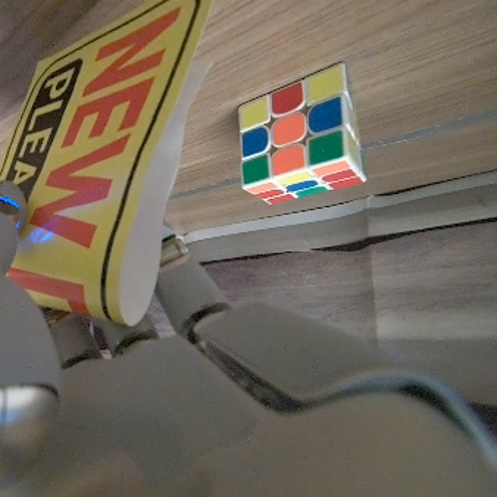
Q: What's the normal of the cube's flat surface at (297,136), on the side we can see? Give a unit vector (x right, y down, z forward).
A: [-0.30, -0.13, -0.94]
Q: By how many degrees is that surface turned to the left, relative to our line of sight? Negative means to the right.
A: 15
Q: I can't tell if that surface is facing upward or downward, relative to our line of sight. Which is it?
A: up
